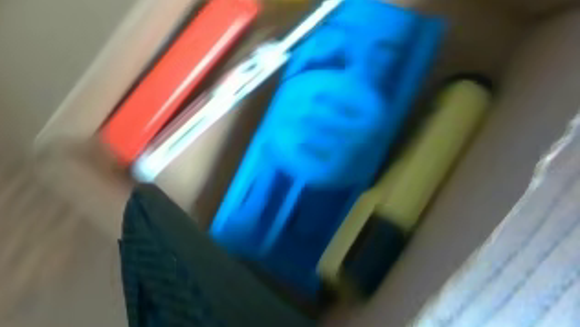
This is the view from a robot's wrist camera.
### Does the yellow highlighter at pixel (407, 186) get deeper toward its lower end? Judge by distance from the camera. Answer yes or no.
No.

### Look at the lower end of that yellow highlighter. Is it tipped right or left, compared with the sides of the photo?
Left.

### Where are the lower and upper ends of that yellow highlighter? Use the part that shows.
(335, 289) and (483, 78)

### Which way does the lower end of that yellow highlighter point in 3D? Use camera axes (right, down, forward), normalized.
(-0.57, 0.77, -0.28)

